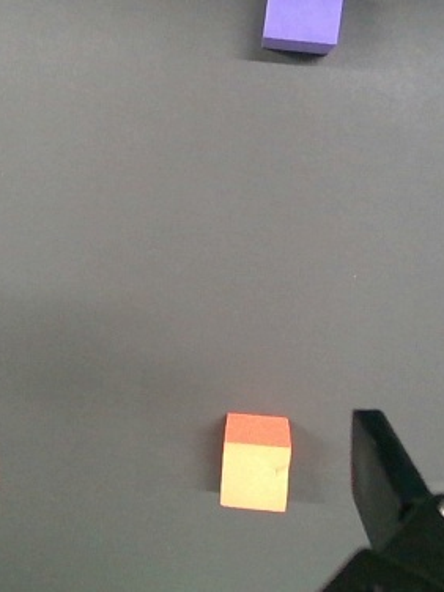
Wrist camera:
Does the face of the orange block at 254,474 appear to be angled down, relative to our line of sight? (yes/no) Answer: yes
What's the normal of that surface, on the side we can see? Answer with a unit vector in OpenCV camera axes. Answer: (-0.04, 0.23, -0.97)
